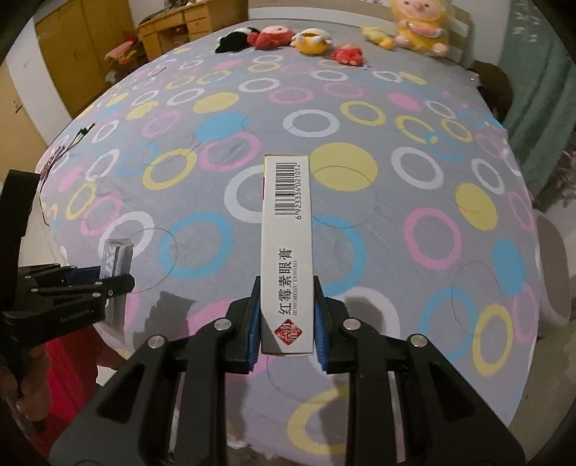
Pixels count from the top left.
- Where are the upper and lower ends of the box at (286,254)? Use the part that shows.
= (284,154) and (287,355)
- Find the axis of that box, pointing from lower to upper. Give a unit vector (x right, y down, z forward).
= [-0.02, -0.97, 0.25]
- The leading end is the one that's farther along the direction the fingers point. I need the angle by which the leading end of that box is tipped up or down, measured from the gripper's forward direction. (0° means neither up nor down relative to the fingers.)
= 60 deg up
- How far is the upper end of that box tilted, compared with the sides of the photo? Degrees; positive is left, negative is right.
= 1
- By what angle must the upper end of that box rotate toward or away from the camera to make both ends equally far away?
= turn it 11 deg toward the camera
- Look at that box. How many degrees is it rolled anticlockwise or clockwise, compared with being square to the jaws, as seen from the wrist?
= 1 deg anticlockwise
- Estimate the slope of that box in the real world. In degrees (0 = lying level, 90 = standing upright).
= 14 deg
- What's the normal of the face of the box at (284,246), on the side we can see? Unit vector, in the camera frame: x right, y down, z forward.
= [-0.03, -0.25, -0.97]
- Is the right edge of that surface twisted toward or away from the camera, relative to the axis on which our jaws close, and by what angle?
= 2 deg toward
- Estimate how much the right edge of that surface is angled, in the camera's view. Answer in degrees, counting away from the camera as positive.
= -2
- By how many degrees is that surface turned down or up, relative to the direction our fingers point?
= 30 deg up
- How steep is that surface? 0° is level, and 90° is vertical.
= 14 deg
